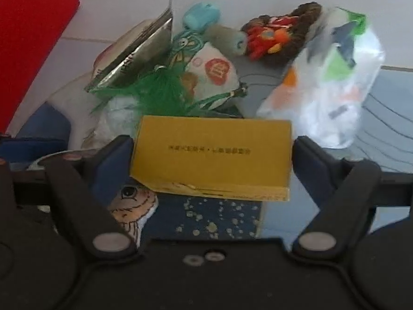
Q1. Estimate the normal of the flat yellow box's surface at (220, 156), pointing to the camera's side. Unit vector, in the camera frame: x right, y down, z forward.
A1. [-0.17, -0.34, -0.92]

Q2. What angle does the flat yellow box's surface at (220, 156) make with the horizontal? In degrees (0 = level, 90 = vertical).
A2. 4 degrees

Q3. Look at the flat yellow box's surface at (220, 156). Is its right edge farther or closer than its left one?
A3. closer

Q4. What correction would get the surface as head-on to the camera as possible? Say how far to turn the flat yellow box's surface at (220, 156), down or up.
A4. turn it 20 degrees down

